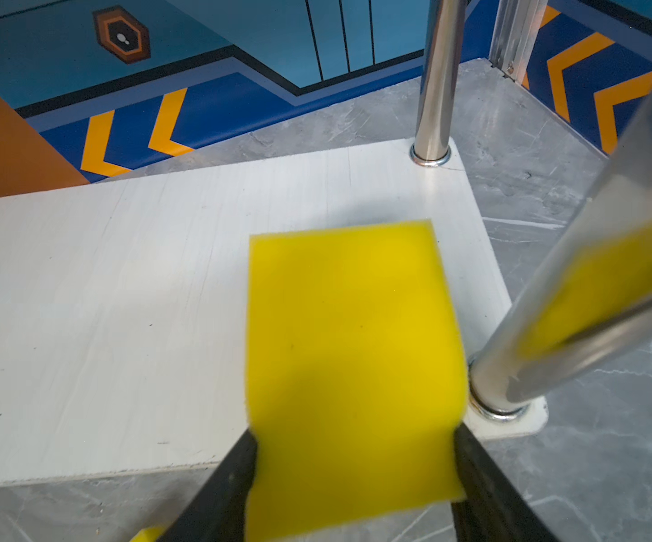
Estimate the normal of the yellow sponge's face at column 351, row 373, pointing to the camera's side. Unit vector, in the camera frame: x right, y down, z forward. (-0.06, -0.49, -0.87)
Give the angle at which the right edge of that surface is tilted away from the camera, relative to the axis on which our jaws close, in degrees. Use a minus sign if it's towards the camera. 2
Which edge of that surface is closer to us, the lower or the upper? Lower
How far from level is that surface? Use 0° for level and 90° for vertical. 8 degrees
